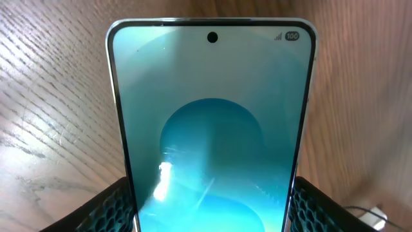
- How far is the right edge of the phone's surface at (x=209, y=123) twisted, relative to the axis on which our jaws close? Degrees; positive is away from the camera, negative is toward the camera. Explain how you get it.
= Normal (right, down, forward): (-0.01, 0.32, -0.95)
Line between the fingertips: (1.00, 0.01, -0.01)
Result: 0
